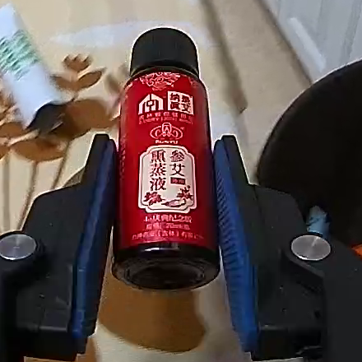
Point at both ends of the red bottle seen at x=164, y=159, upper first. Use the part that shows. x=167, y=27 and x=161, y=289
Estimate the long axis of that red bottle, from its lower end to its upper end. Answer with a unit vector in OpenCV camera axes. x=0.00, y=-0.88, z=0.48
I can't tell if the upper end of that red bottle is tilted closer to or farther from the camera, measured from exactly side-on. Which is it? Farther.
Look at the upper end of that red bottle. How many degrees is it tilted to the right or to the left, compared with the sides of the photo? 1° right.
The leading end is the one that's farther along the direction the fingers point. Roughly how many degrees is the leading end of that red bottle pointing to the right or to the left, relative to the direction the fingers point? 1° right.
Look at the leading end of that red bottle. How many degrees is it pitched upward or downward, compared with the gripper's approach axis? 29° up.
